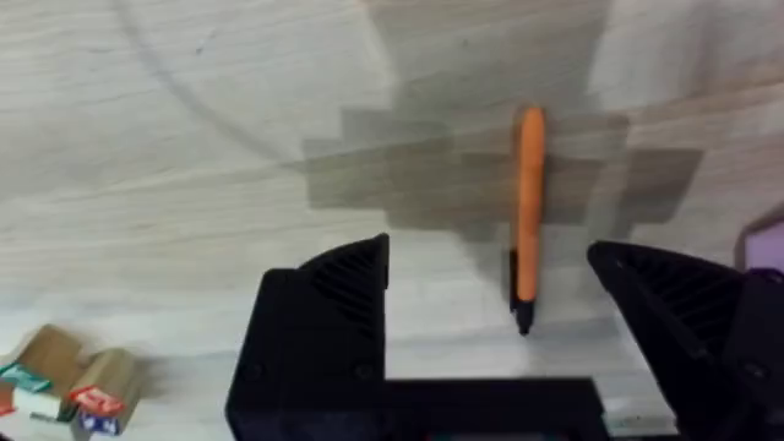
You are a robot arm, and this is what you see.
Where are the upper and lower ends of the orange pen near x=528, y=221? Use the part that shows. x=534, y=107 and x=522, y=334
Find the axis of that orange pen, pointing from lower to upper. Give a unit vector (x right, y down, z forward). (-0.13, -0.83, -0.55)
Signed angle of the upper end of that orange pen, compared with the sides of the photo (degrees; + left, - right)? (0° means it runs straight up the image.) -3
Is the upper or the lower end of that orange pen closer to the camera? the upper end
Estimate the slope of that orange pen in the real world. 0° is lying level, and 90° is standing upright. 1 deg
